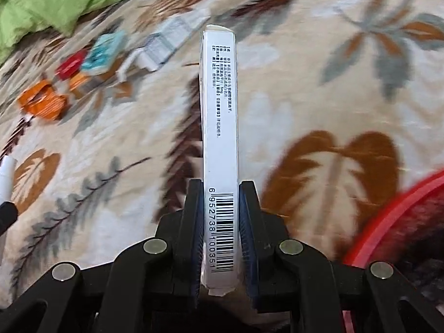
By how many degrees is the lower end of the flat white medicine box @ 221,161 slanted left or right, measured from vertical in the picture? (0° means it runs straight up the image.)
1 degree right
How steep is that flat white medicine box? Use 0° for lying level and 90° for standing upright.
29 degrees
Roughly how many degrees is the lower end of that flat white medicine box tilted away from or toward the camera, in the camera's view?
2 degrees toward
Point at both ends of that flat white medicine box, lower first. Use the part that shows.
224,297 and 217,24
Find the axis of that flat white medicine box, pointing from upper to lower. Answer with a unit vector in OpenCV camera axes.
[0.03, 1.00, -0.01]
